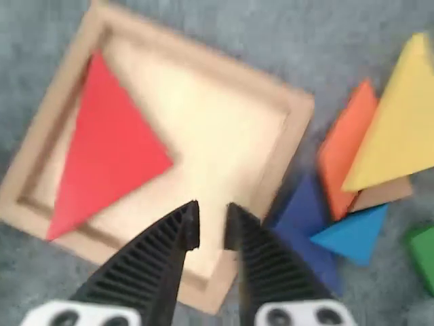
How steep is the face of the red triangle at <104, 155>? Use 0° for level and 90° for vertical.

2°

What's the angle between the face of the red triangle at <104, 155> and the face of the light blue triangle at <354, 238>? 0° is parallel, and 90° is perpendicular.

14°

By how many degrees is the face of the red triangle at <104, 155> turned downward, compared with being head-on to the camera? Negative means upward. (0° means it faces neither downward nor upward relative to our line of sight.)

-3

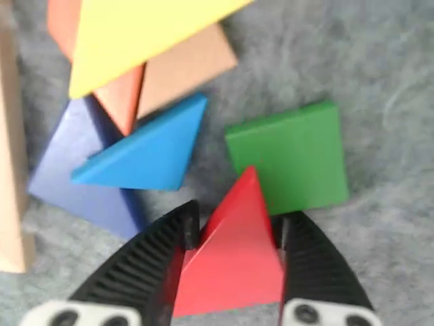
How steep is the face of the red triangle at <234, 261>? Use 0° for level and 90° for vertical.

3°

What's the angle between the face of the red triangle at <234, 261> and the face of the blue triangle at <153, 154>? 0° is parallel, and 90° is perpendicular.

12°

